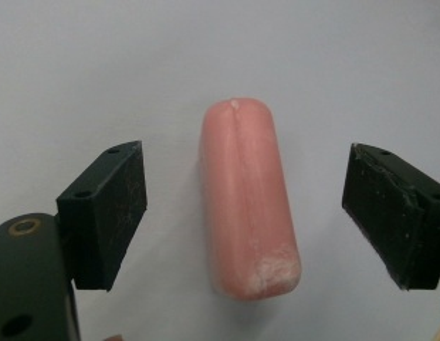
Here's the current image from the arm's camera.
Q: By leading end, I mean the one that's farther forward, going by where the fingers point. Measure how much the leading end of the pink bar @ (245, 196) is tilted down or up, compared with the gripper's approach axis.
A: Up by 53°
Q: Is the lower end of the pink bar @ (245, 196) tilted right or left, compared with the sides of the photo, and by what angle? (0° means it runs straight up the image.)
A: Right by 8°
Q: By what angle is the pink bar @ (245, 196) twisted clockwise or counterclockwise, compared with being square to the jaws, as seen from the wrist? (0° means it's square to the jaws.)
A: Counterclockwise by 8°
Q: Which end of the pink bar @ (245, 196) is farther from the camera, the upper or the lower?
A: The upper end
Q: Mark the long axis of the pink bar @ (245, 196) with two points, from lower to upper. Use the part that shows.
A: (259, 299) and (232, 99)
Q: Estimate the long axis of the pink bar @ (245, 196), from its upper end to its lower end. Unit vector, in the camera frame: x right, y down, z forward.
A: (0.10, 0.94, -0.34)
